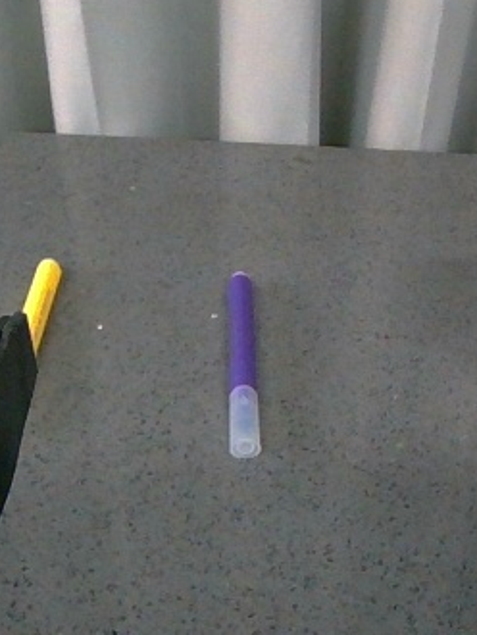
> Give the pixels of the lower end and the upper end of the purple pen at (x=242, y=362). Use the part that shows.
(x=244, y=457) and (x=239, y=272)
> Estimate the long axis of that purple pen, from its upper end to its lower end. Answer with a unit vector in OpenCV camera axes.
x=0.02, y=0.63, z=-0.78
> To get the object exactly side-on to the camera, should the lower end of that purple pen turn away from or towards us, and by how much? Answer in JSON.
{"turn": "away", "degrees": 49}
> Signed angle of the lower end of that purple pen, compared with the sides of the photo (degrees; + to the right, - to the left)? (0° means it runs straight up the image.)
2
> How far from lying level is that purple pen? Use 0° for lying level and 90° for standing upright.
2 deg
